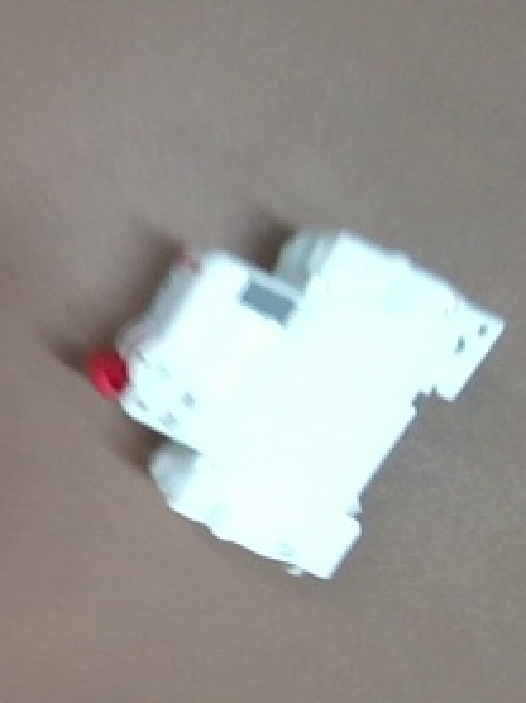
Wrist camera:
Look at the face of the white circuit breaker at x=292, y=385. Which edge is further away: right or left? Right
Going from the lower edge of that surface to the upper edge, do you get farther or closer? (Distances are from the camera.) Closer
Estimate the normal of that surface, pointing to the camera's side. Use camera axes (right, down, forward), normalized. [0.23, 0.14, -0.96]
